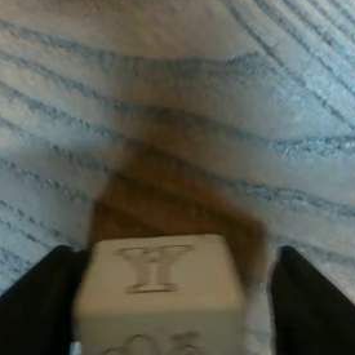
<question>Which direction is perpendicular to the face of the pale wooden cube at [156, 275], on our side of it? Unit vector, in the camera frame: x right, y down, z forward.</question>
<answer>x=-0.01, y=-0.94, z=-0.34</answer>
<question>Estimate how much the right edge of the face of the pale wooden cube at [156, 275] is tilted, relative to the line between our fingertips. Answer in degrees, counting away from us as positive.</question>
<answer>-2</answer>
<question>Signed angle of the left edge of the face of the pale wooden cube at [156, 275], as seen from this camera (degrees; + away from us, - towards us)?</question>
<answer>3</answer>
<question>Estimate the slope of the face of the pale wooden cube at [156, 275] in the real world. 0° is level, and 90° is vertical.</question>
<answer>85°</answer>
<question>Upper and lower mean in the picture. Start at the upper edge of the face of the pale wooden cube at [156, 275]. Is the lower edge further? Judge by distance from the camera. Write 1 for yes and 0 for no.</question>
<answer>0</answer>
